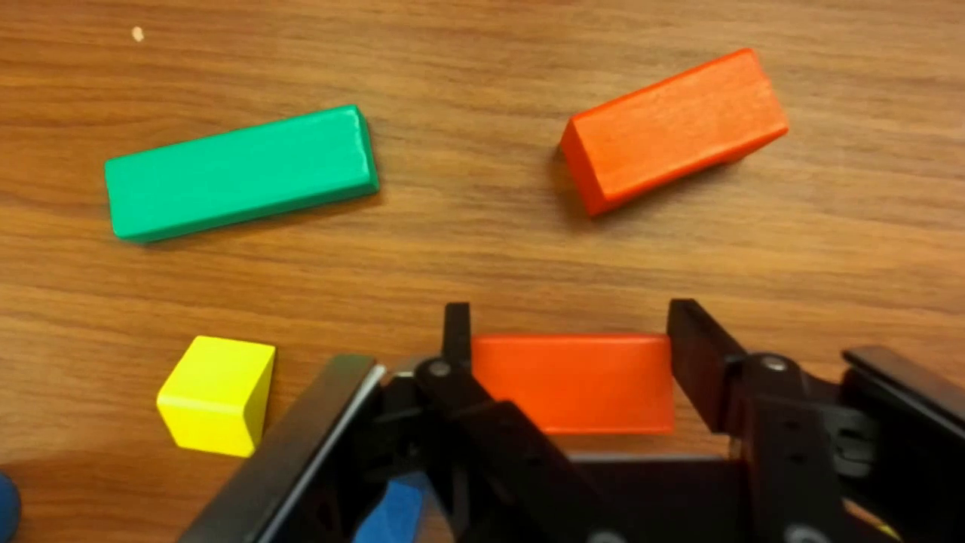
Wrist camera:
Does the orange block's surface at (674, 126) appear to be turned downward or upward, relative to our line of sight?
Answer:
Up
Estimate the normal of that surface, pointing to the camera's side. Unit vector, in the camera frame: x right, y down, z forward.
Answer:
(-0.03, -0.07, -1.00)
